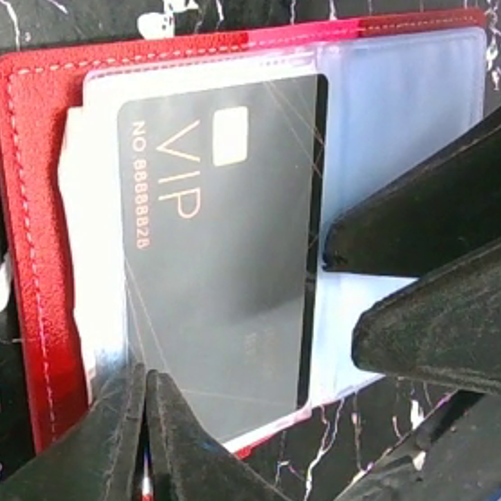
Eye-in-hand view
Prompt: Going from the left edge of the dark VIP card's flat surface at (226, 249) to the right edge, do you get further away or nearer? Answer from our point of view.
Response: Further away.

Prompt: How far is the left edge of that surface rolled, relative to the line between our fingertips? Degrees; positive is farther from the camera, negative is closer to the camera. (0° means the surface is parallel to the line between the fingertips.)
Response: -36

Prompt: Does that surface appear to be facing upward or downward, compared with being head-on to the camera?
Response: Down.

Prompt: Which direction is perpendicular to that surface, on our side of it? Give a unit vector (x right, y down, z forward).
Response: [0.69, 0.22, -0.69]

